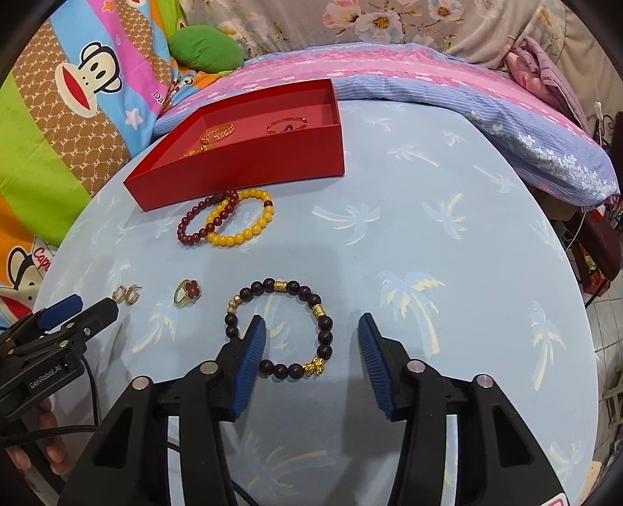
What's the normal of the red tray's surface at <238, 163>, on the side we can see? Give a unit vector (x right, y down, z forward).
x=-0.02, y=0.81, z=-0.59
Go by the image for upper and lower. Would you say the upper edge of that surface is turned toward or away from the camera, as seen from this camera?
Toward
